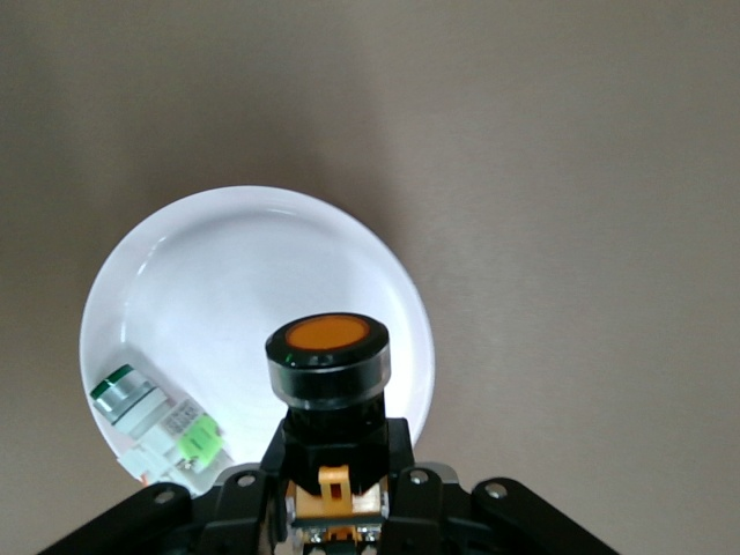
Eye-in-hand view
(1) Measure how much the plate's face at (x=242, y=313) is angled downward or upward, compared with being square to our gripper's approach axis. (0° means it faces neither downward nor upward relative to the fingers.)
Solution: 2° downward
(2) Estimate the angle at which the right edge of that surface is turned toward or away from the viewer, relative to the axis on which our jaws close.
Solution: 2° toward the viewer
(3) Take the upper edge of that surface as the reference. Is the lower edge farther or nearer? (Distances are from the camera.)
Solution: farther
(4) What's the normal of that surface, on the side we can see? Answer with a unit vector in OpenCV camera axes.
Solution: [-0.03, 0.14, -0.99]
